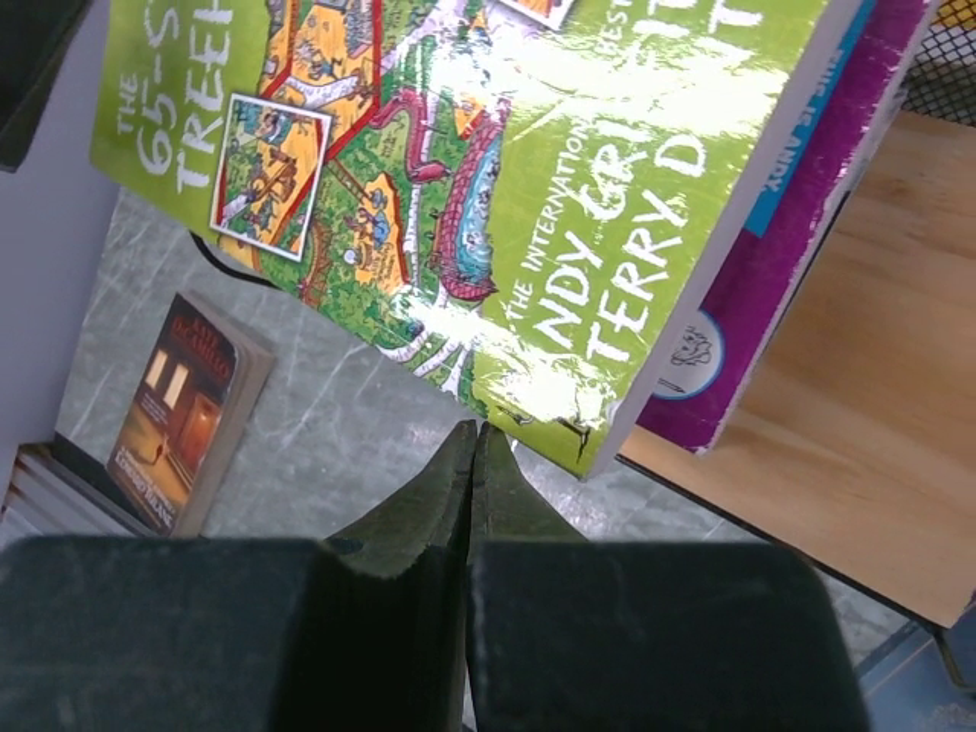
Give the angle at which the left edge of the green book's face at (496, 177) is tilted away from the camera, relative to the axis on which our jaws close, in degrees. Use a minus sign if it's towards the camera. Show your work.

Normal (right, down, forward): (-0.50, 0.09, -0.86)
Line between the fingertips: (1.00, 0.00, -0.03)
Result: 28

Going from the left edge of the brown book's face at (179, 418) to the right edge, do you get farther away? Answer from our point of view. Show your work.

Normal (right, down, forward): (-0.51, -0.07, -0.86)
Result: No

